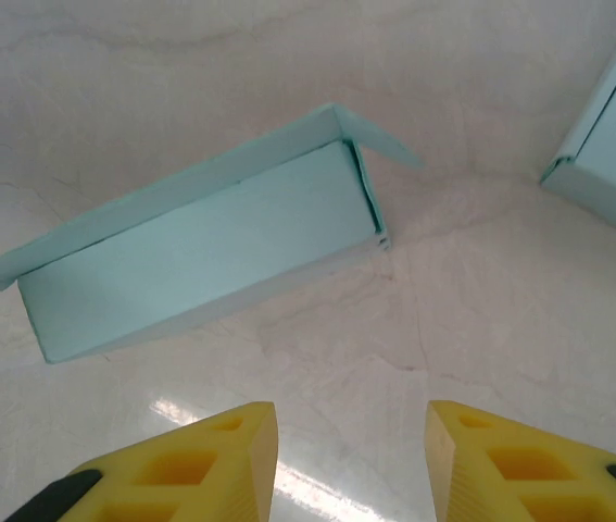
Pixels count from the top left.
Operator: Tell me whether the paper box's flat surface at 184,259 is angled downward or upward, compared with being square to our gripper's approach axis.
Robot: Upward.
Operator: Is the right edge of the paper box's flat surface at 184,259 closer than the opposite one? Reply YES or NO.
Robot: YES
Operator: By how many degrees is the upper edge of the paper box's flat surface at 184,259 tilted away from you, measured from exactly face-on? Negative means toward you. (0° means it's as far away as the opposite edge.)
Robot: -2
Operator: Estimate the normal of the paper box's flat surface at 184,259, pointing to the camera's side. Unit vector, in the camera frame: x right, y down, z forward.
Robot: [-0.16, 0.03, -0.99]
